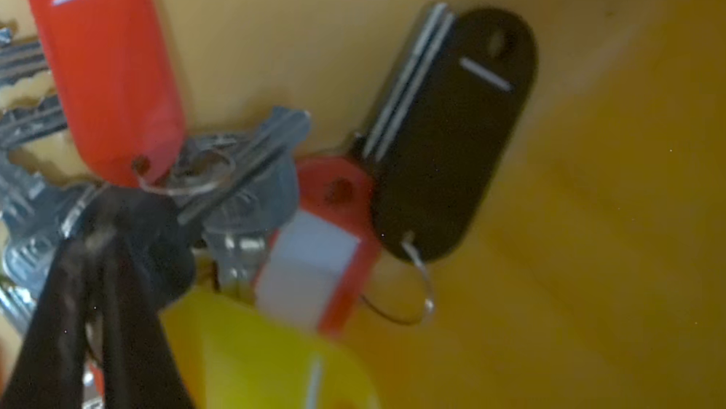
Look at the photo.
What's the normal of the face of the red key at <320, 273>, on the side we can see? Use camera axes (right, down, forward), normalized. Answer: x=0.44, y=0.50, z=-0.75
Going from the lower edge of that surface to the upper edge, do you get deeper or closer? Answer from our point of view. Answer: closer
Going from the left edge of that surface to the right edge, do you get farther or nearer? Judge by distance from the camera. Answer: farther
